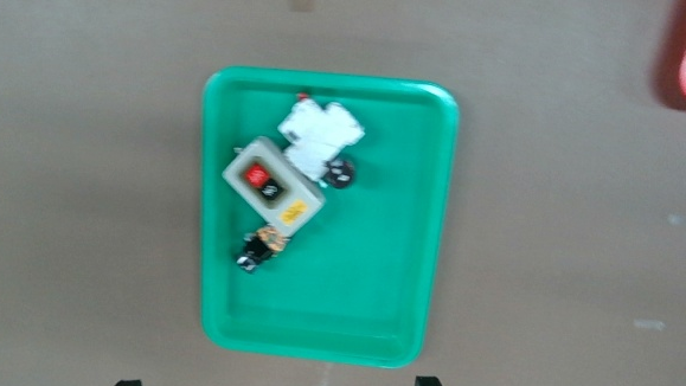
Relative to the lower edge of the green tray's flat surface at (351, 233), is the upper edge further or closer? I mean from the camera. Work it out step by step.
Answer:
Normal (right, down, forward): [-0.03, 0.24, -0.97]
Result: Closer.
